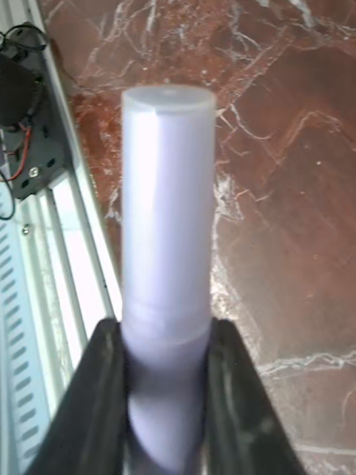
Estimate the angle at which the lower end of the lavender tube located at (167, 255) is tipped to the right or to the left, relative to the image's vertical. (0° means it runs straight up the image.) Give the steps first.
Ends: lower (165, 474); upper (169, 85)
Result: Left by 1°
